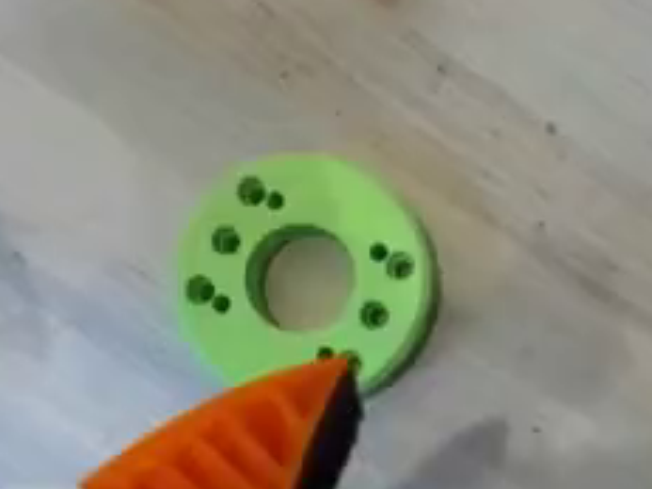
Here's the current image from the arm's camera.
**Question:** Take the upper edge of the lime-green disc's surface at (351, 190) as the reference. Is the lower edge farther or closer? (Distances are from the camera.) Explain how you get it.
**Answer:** Normal (right, down, forward): (-0.20, -0.20, -0.96)
Result: Closer

